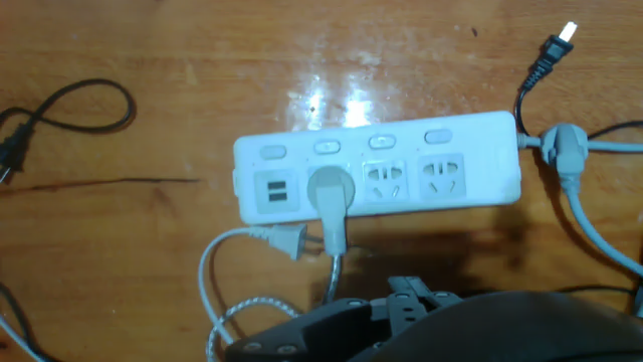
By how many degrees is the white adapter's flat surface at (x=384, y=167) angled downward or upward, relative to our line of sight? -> down by 2°
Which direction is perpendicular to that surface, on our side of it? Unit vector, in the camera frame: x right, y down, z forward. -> [-0.07, 0.07, -1.00]
